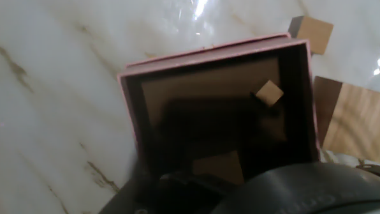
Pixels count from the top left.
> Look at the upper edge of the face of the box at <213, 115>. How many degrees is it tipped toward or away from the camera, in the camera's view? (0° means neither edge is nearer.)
12° toward.
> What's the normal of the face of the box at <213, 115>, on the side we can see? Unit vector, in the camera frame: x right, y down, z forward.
(-0.01, 0.18, -0.98)
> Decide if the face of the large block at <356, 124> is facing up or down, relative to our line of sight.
Down.
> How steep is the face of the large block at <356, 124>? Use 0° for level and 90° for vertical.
2°.
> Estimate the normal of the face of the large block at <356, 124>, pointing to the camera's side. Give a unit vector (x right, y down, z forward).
(0.00, 0.21, -0.98)
